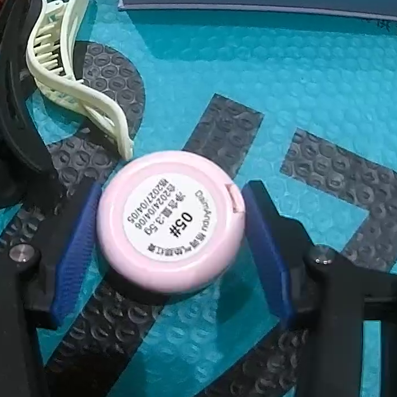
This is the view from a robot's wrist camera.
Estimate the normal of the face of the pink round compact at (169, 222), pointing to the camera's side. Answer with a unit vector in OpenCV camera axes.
(0.00, -0.31, -0.95)

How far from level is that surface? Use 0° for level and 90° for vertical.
2°

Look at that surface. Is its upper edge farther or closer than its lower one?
farther

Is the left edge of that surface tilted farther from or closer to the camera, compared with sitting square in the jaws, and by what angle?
4° farther

